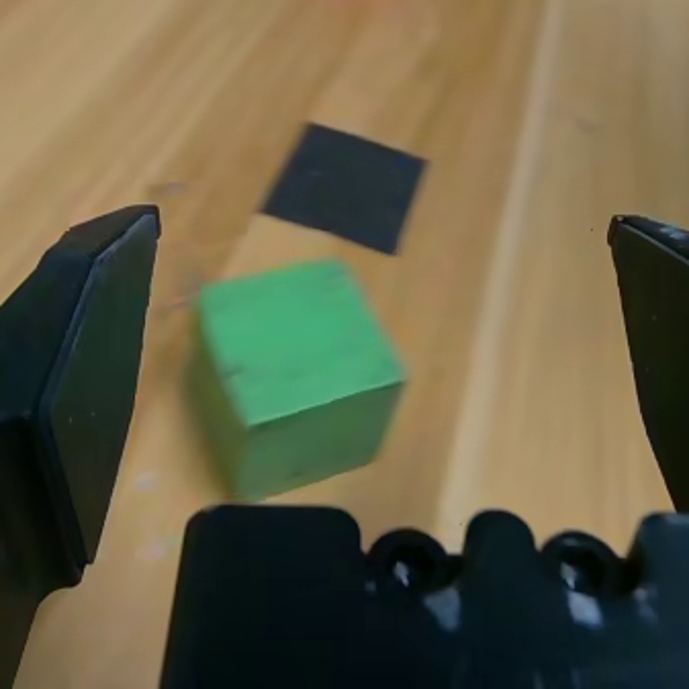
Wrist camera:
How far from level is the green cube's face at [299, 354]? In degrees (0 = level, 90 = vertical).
2 deg.
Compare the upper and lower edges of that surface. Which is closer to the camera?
Lower.
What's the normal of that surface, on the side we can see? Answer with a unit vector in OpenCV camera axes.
[0.15, -0.57, -0.81]
